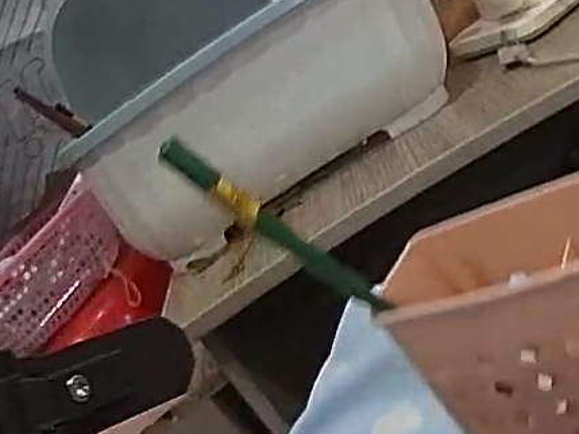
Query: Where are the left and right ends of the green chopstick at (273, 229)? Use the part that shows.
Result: (162, 143) and (389, 312)
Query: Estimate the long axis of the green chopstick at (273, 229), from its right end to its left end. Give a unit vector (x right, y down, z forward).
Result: [-0.77, -0.55, -0.31]
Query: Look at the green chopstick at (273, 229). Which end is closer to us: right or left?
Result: The left end.
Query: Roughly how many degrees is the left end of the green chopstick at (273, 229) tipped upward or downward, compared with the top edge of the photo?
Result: Upward by 37 degrees.
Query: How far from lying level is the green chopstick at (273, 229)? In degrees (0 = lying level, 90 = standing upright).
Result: 72 degrees.
